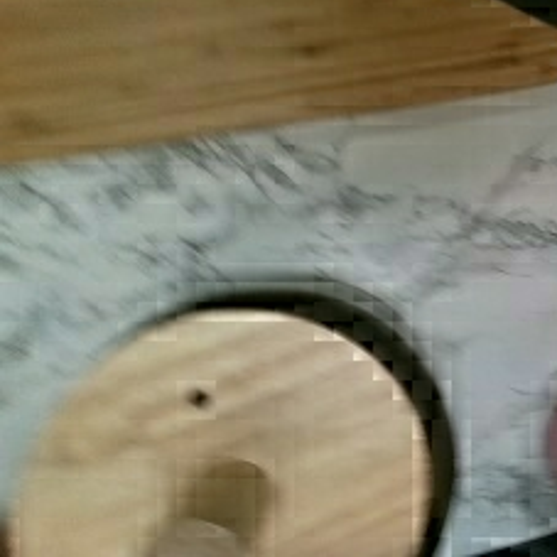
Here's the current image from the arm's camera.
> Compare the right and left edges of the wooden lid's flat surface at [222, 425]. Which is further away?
the left edge
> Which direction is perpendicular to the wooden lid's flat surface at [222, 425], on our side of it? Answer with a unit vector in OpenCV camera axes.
x=-0.10, y=-0.01, z=-0.99
